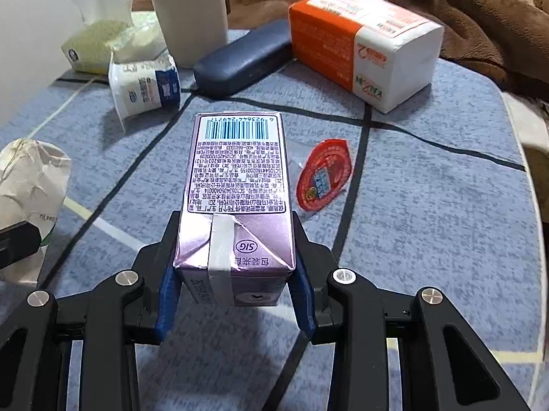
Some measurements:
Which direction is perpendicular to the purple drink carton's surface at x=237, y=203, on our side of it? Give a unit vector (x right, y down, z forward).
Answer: [0.05, -0.51, -0.86]
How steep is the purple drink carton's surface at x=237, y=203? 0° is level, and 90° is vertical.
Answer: 6°
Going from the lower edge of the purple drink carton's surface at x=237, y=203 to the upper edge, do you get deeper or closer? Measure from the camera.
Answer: Deeper
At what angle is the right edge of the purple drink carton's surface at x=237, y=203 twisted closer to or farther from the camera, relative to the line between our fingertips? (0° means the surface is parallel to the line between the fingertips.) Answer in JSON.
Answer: {"direction": "closer", "degrees": 4}
